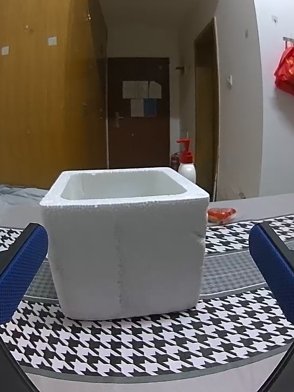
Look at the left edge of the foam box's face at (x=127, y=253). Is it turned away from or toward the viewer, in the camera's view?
Toward the viewer
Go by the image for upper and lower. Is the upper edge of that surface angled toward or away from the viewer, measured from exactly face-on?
Toward the viewer
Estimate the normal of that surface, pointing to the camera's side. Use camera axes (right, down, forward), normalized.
[0.20, 0.29, -0.94]
